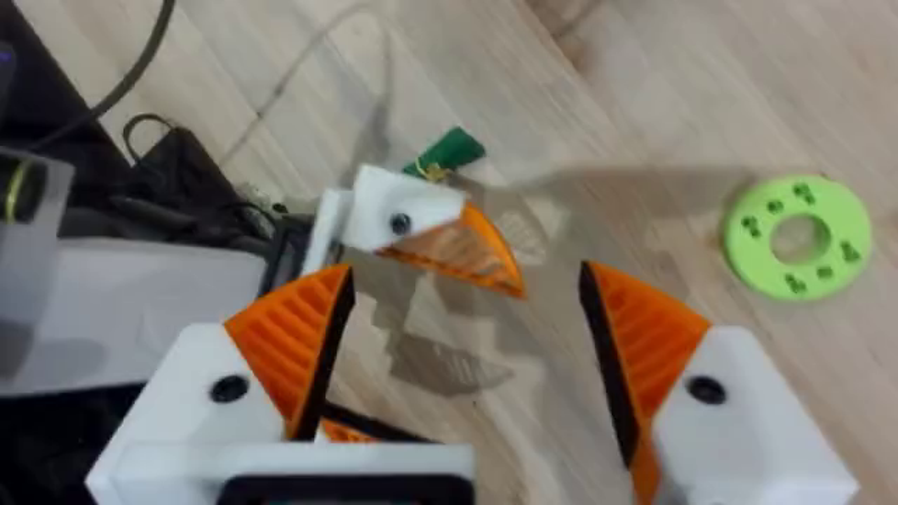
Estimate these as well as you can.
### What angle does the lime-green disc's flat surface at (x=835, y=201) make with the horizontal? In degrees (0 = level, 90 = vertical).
0°

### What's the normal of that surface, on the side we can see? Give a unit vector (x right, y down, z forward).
(-0.22, 0.15, -0.97)

